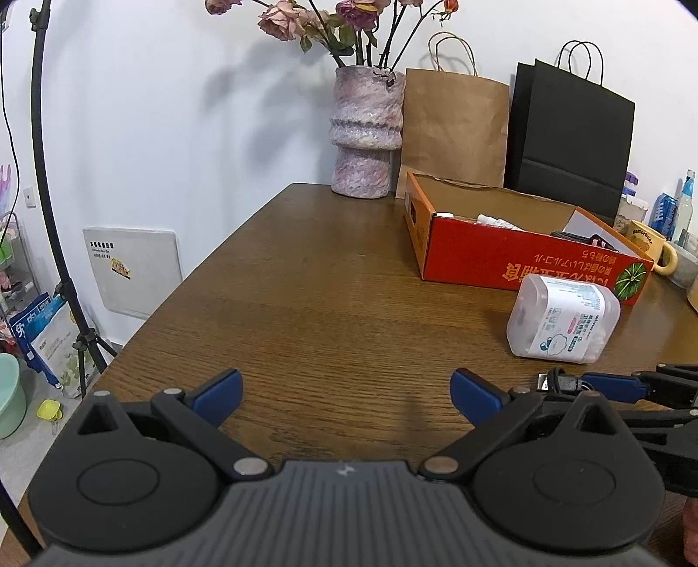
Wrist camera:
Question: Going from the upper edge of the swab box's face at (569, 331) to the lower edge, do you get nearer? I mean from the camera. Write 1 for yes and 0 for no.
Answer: 0

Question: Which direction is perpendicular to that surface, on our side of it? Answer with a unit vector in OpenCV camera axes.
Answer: [-0.16, 0.47, -0.87]

